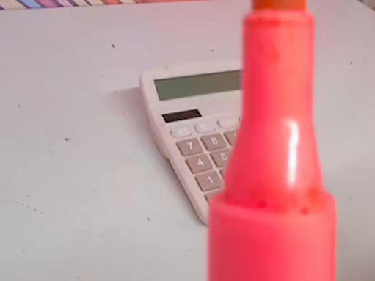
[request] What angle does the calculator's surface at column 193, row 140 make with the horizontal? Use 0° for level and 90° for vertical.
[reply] 8°
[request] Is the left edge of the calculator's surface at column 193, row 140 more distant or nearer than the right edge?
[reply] nearer
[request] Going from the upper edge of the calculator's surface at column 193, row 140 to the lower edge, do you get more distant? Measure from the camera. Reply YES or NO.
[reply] NO
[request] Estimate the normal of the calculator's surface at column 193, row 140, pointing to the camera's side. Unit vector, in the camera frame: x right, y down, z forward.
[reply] x=0.19, y=-0.70, z=-0.69
